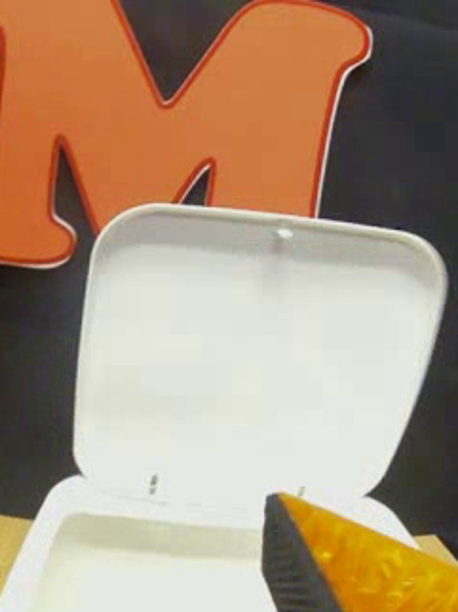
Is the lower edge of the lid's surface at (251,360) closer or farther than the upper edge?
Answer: Farther.
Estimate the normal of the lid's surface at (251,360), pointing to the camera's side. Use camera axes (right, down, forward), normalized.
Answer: x=0.04, y=0.25, z=-0.97
